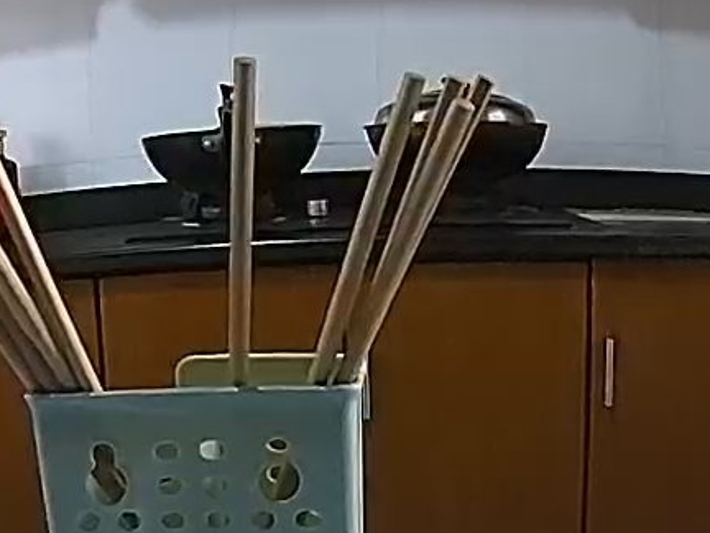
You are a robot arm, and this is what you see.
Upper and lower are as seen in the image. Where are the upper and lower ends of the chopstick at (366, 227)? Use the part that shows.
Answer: (417, 74) and (316, 383)
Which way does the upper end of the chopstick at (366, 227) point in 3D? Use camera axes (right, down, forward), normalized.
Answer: (0.28, -0.88, -0.37)
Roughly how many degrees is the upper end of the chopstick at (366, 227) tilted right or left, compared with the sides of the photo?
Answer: 18° right.
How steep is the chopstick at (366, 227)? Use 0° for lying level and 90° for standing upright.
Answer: 65°.
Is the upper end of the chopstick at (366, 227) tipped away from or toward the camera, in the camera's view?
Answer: Toward.
